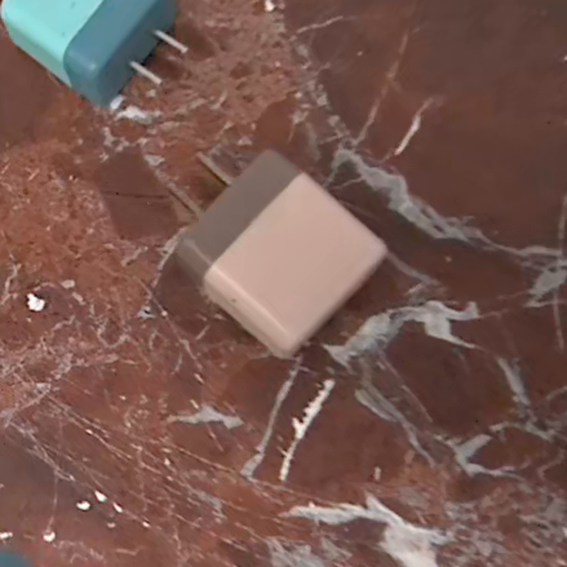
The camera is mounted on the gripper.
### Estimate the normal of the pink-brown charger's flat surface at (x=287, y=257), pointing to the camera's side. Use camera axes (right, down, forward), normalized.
(0.09, -0.20, -0.98)

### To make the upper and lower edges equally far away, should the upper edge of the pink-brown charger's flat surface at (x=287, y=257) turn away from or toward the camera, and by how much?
Turn it 13 degrees toward the camera

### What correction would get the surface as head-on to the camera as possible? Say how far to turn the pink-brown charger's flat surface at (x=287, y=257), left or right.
Turn it 5 degrees left

